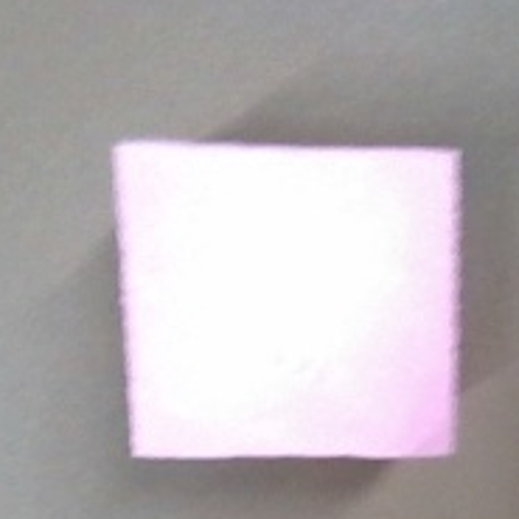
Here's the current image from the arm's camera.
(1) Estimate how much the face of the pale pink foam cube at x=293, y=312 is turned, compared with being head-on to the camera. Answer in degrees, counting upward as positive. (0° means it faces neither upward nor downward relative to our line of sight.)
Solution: -3
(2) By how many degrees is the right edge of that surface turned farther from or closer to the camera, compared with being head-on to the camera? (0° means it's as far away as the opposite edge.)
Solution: Closer by 2 degrees
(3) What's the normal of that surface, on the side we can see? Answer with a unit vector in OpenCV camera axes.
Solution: x=-0.06, y=0.01, z=-1.00
